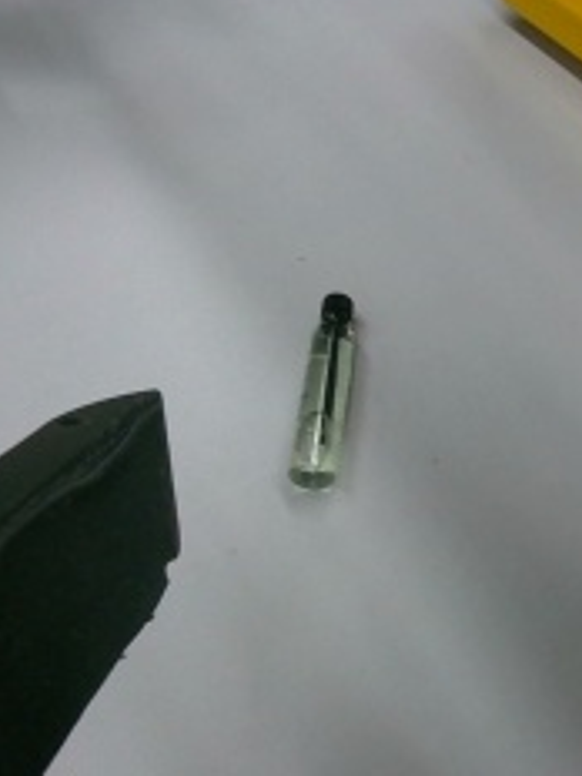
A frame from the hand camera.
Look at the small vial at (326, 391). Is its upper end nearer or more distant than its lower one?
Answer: more distant
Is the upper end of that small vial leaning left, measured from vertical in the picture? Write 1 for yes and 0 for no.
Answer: 0
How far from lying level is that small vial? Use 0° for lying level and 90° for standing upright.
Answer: 1 deg
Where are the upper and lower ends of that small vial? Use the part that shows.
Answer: (342, 295) and (311, 489)
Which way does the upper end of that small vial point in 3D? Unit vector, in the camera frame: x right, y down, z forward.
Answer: x=0.15, y=-0.79, z=0.59
